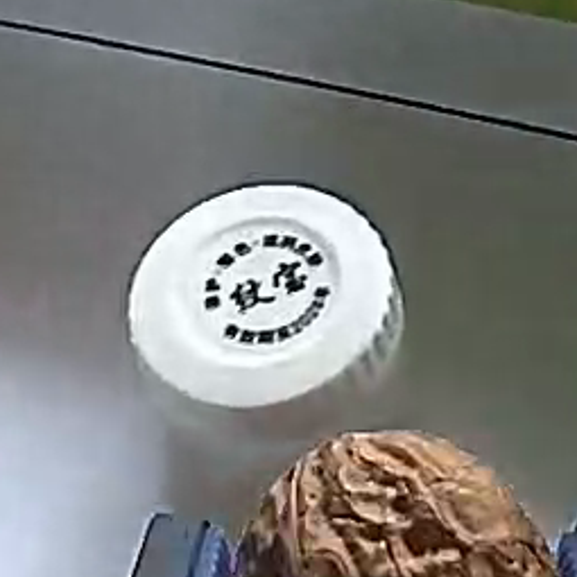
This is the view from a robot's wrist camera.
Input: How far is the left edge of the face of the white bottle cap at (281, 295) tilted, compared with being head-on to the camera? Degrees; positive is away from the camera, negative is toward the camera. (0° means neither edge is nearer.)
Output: 14
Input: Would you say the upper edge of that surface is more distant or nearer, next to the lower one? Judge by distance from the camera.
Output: More distant.
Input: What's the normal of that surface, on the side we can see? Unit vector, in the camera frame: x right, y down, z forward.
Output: (-0.21, -0.51, -0.83)
